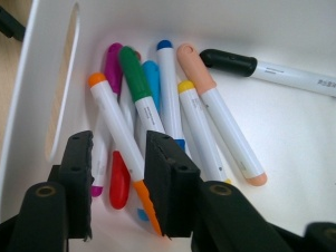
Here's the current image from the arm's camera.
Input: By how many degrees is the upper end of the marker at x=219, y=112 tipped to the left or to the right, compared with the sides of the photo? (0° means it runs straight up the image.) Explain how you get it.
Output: Ends: upper x=181, y=45; lower x=260, y=185
Result: 30 deg to the left
